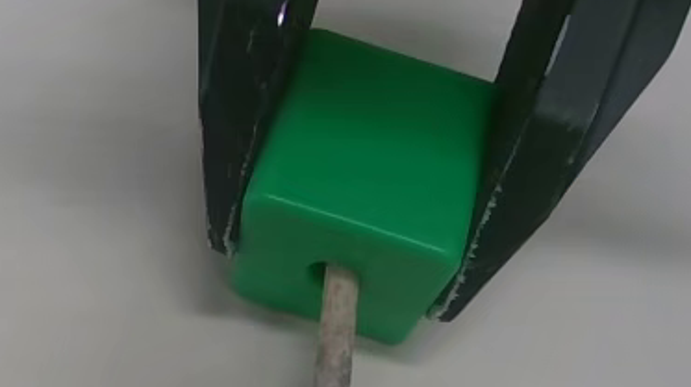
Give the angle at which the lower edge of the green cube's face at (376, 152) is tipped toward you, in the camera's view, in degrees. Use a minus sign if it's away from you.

41

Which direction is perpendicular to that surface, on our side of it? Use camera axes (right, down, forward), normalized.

x=0.20, y=-0.60, z=-0.78

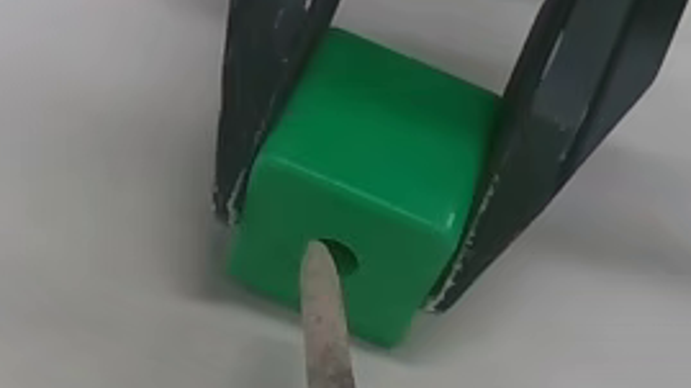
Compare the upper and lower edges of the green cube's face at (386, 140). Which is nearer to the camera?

Lower.

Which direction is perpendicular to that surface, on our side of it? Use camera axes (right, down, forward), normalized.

x=0.23, y=-0.65, z=-0.73

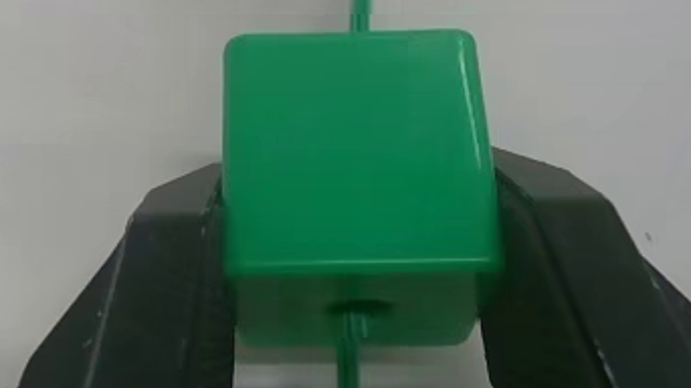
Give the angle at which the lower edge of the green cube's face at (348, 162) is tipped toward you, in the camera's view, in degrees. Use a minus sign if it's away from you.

26

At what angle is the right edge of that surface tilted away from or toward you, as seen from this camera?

Away by 1 deg.

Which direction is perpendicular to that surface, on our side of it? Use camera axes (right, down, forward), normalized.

x=0.01, y=-0.40, z=-0.92

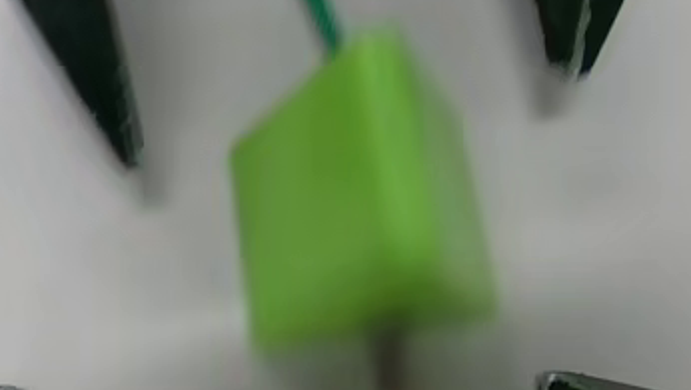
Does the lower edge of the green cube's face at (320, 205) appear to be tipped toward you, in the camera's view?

Yep.

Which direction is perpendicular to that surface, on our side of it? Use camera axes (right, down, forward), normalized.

x=-0.78, y=-0.15, z=-0.60

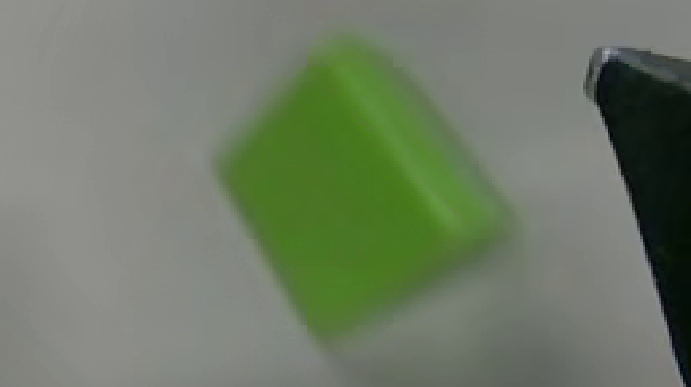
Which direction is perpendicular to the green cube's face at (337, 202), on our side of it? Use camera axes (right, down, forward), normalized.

x=-0.70, y=0.13, z=-0.71

